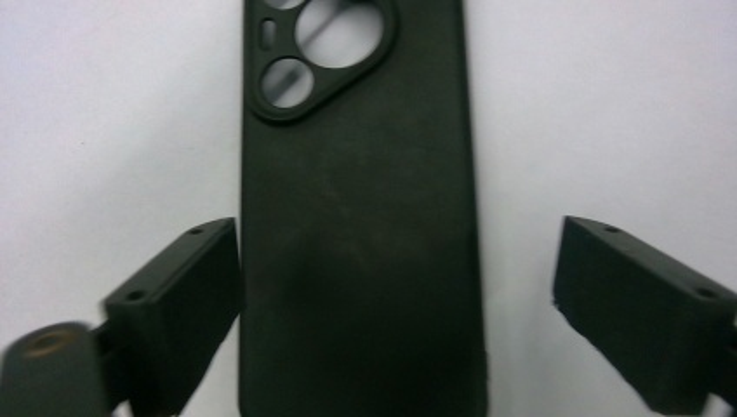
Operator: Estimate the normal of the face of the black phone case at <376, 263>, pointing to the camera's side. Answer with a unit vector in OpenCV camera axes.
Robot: (-0.15, -0.17, -0.97)
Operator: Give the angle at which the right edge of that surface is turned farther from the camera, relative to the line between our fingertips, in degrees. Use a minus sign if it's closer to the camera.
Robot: -9
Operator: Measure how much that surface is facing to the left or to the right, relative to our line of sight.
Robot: 8 deg left
